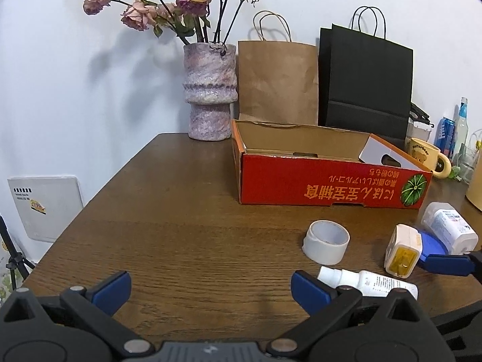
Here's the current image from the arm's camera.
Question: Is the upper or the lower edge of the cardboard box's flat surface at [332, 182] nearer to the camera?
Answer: upper

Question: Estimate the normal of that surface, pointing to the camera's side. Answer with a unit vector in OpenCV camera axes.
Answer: x=0.07, y=0.46, z=-0.88

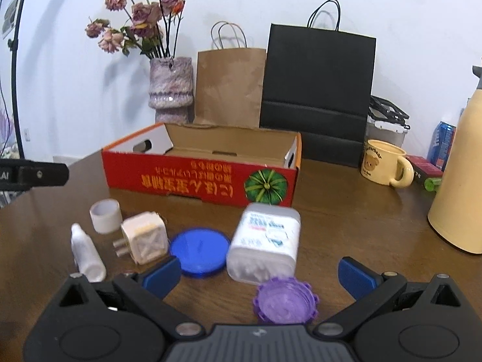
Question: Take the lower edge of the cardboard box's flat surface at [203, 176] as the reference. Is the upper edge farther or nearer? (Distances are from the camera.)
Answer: nearer

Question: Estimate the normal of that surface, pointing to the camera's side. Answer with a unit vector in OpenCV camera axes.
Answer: x=-0.22, y=0.44, z=-0.87

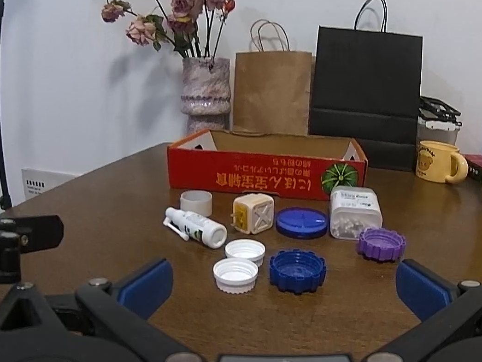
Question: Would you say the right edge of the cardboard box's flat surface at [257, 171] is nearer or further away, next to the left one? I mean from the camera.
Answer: nearer

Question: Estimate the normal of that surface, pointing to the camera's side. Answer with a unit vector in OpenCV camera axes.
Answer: x=-0.21, y=0.33, z=-0.92

